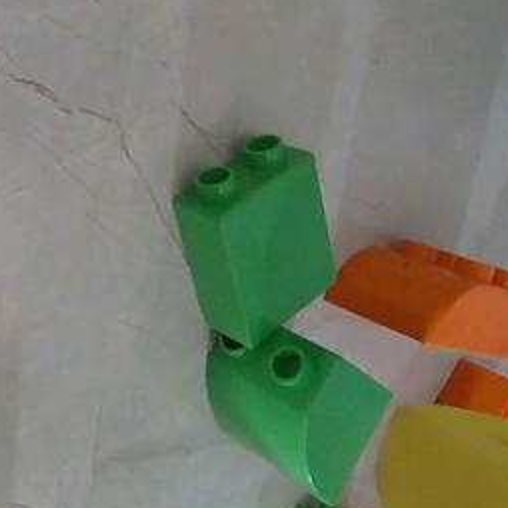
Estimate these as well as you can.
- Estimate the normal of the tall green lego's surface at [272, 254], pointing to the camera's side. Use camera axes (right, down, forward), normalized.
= (0.71, 0.31, -0.63)
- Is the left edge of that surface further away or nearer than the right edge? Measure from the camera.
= Nearer
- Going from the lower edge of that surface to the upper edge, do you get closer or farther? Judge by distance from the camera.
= Closer
